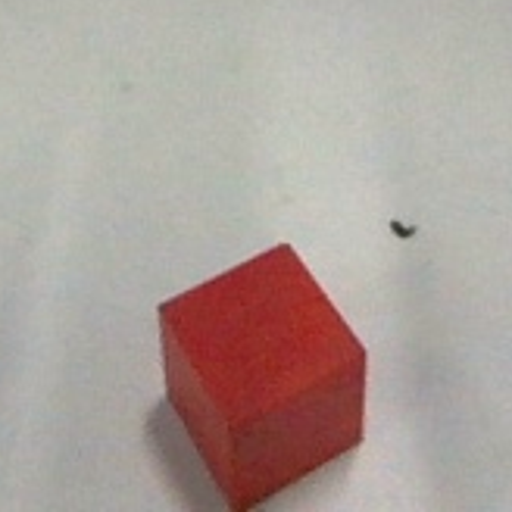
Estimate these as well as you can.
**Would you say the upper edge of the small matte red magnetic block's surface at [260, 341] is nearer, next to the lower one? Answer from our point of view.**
No.

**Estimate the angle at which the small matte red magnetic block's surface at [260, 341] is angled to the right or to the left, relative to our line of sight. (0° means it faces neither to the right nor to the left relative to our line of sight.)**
Left by 3 degrees.

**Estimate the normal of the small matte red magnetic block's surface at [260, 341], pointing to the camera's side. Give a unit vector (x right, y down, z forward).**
[-0.05, -0.56, -0.82]

